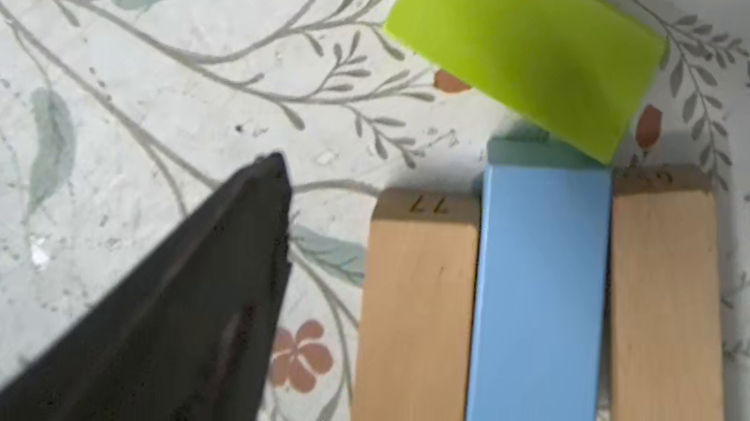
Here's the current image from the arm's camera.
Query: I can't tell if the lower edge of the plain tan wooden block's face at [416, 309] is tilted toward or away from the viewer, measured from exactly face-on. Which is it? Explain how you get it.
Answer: Normal (right, down, forward): [-0.16, 0.41, -0.90]
Result: away
